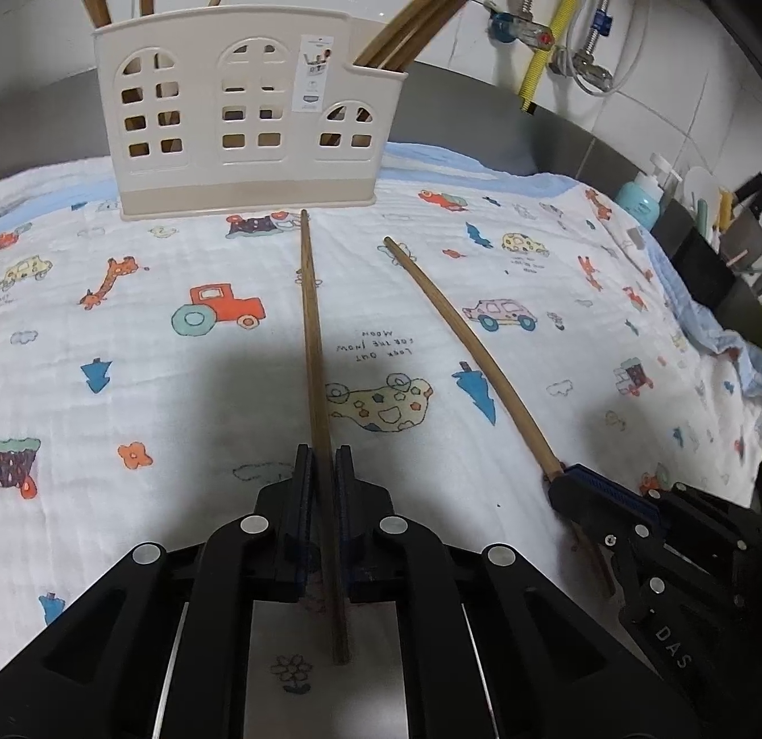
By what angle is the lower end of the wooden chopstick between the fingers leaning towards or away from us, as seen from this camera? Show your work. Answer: Ends: lower (341, 664); upper (302, 210)
Axis, upper to lower (right, down, forward): (0.17, 0.84, -0.52)
Result: 35° towards
